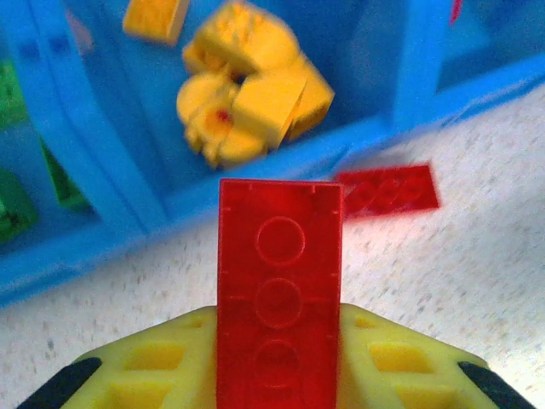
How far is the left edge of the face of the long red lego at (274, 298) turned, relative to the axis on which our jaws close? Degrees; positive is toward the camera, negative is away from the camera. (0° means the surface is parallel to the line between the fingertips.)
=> 3
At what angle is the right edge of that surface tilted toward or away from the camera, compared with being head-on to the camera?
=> away from the camera by 2 deg
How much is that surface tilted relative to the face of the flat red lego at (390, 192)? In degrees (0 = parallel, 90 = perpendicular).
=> 10 deg
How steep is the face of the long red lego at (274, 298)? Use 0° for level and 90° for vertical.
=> 11 deg
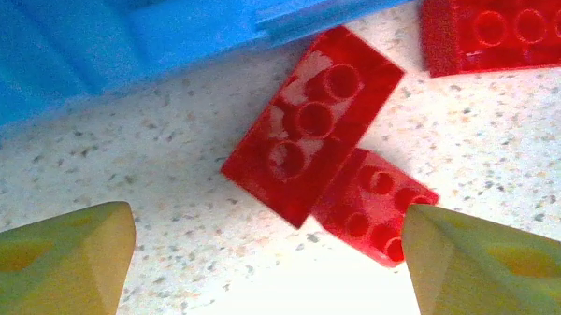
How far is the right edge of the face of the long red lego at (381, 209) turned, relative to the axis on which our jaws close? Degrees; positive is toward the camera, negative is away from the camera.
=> -12
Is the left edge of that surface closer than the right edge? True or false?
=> true
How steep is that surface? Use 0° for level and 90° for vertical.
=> 5 deg
